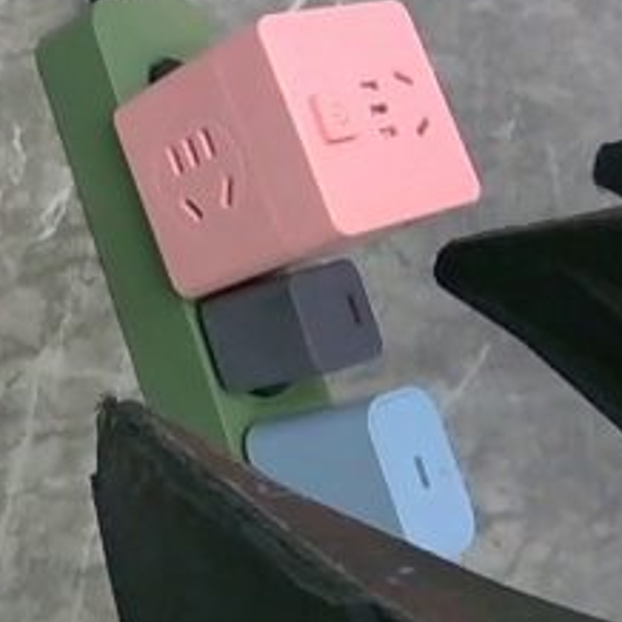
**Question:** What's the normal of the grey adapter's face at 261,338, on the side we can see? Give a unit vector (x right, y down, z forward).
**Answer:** (-0.59, 0.25, -0.77)

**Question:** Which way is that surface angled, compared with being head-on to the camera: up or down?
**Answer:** Down.

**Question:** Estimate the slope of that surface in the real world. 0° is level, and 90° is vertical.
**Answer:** 90°.

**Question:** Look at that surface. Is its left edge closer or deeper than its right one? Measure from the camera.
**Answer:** Deeper.

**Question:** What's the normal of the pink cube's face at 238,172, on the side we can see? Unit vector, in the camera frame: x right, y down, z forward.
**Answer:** (-0.61, 0.20, -0.77)

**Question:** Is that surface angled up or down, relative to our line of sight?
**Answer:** Down.

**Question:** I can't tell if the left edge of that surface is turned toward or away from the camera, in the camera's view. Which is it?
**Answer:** Away from the camera.

